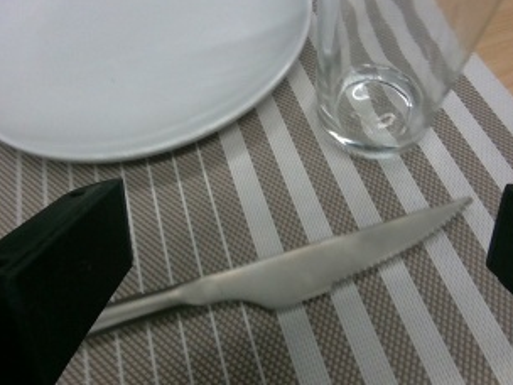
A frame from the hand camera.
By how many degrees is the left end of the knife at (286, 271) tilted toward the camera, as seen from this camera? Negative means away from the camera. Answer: 3
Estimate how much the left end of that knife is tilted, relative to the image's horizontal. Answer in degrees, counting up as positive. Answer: -16
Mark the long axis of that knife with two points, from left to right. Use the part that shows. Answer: (87, 326) and (478, 216)
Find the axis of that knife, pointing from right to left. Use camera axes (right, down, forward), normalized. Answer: [-0.97, 0.26, -0.02]
